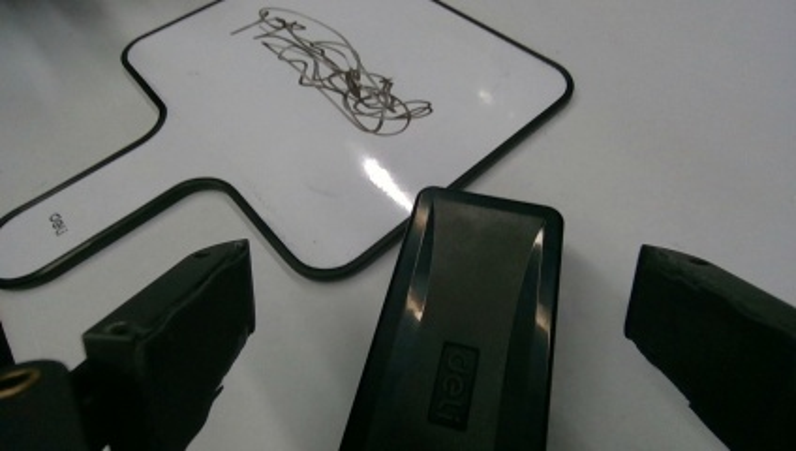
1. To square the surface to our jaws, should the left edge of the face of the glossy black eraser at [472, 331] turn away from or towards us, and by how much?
Turn it towards us by 3°.
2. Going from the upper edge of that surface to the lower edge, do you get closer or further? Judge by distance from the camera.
Closer.
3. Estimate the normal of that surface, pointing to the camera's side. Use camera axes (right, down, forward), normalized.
x=-0.05, y=-0.52, z=-0.85
